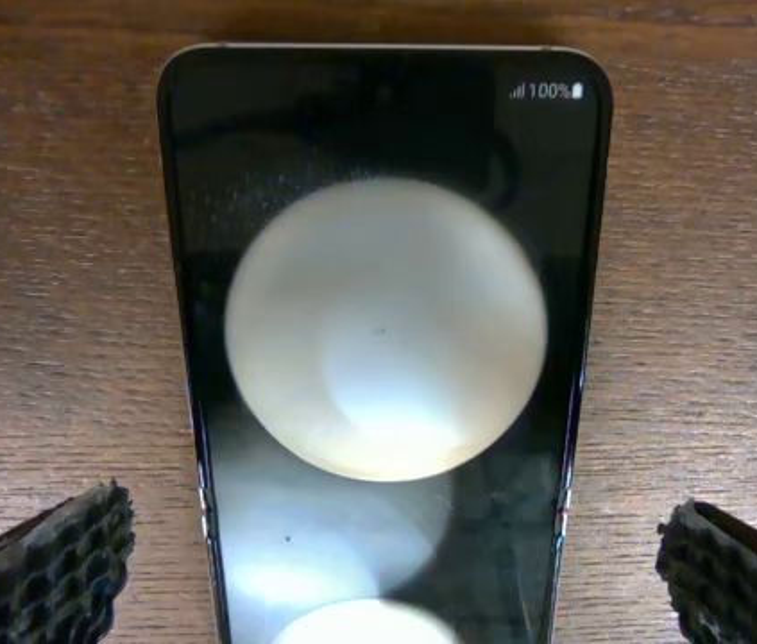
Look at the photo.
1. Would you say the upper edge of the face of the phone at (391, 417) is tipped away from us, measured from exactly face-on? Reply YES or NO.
NO
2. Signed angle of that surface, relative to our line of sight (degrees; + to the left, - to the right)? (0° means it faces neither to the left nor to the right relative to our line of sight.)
1
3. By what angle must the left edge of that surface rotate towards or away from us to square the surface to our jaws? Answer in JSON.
{"turn": "away", "degrees": 1}
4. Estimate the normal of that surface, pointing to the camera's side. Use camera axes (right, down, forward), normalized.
[-0.04, 0.32, -0.95]
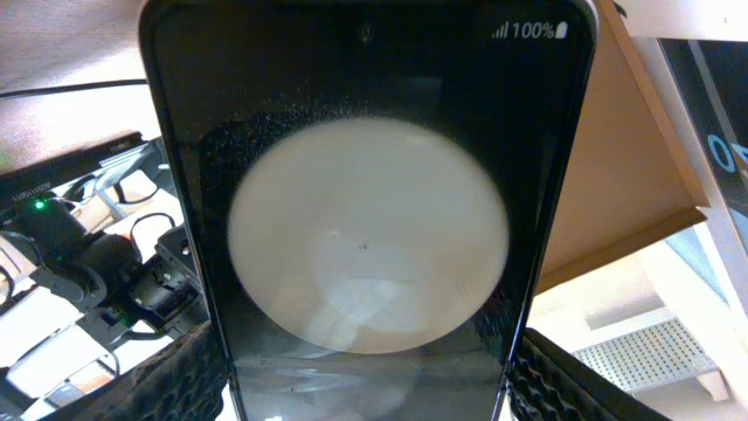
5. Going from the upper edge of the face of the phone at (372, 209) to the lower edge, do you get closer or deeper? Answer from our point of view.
Deeper
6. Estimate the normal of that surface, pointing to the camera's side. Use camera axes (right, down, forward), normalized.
[-0.02, 0.45, -0.89]
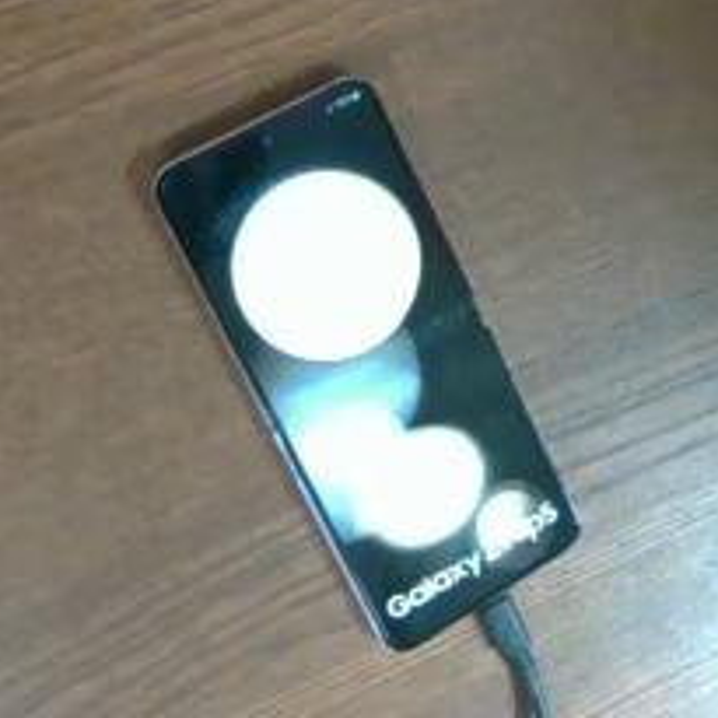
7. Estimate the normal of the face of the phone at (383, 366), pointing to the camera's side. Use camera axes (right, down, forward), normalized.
[0.20, 0.22, -0.96]
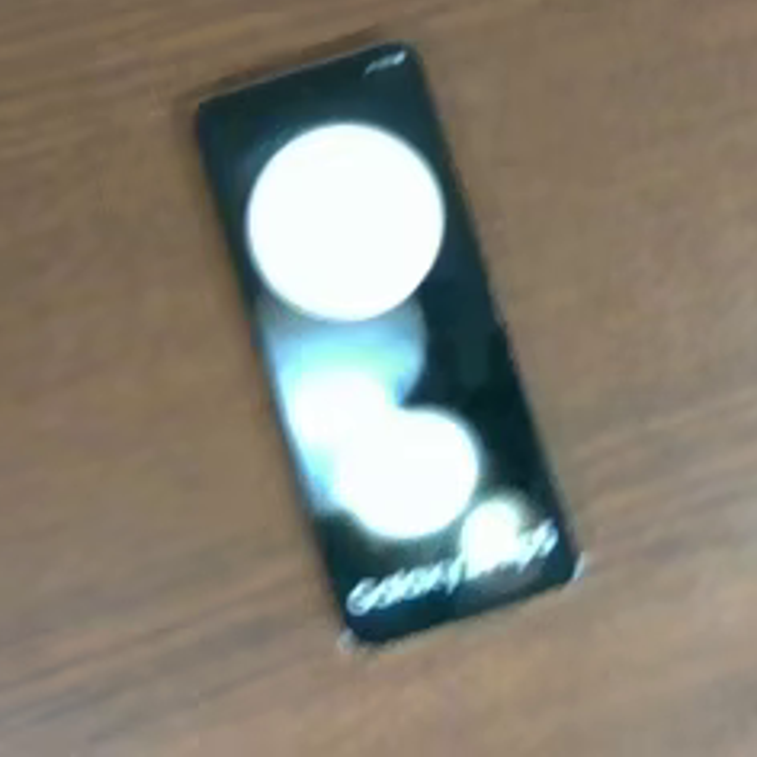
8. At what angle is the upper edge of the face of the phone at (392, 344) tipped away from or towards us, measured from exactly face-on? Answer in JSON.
{"direction": "towards", "degrees": 1}
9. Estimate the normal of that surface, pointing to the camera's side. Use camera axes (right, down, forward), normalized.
[-0.04, 0.06, -1.00]
